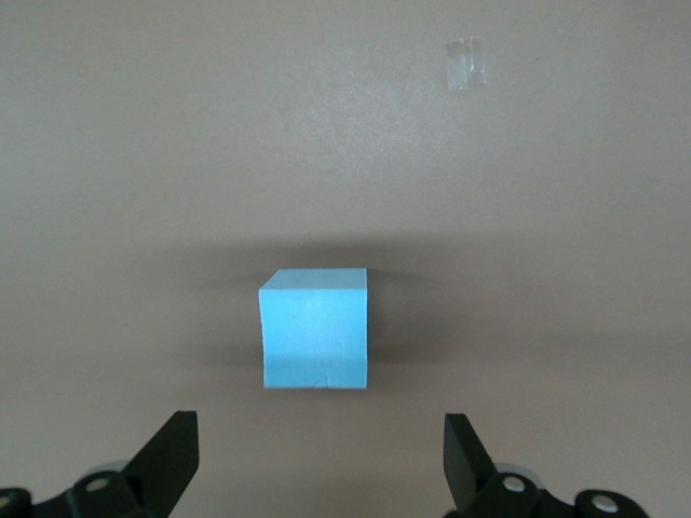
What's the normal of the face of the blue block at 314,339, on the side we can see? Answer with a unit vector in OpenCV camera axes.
(-0.02, 0.17, -0.99)
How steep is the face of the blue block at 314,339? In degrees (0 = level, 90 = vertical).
3°
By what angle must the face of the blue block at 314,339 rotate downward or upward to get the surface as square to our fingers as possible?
turn it up by 5°
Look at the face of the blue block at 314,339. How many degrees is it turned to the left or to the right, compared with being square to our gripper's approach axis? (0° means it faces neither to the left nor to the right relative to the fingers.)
left by 1°
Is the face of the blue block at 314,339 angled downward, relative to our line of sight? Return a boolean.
true
